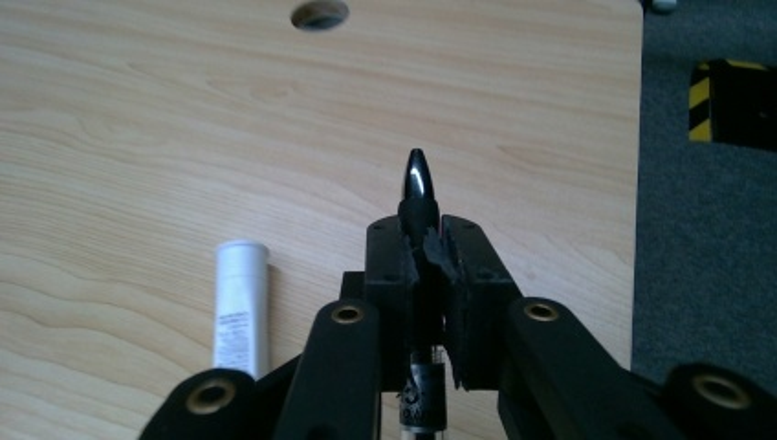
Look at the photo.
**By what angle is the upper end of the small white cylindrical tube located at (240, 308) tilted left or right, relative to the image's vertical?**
Right by 1°.

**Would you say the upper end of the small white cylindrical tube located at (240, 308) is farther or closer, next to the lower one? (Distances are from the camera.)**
Farther.

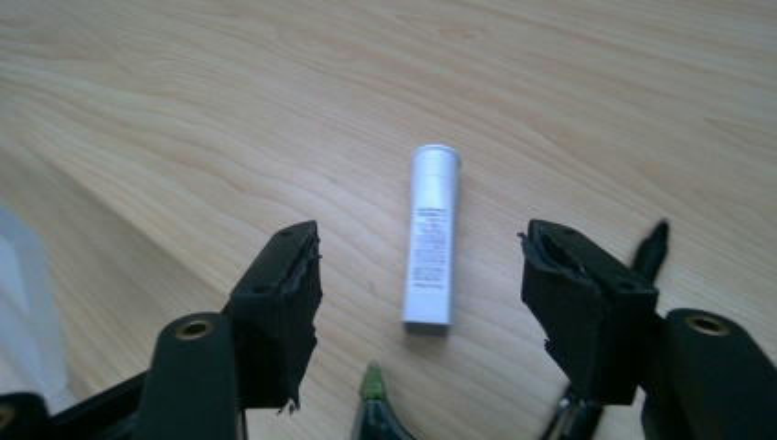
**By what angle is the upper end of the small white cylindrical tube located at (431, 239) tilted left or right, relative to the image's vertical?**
Right by 4°.

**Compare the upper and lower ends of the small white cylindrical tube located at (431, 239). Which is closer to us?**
Lower.

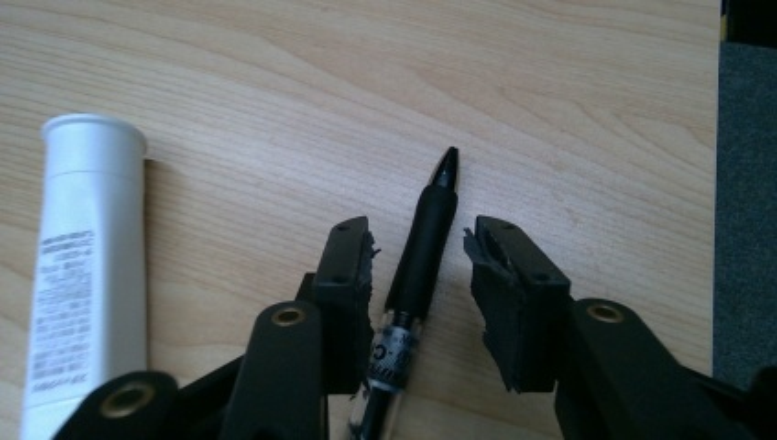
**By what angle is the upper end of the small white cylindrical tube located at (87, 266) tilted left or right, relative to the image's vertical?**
Right by 3°.

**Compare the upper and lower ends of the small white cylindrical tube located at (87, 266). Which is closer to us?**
Lower.

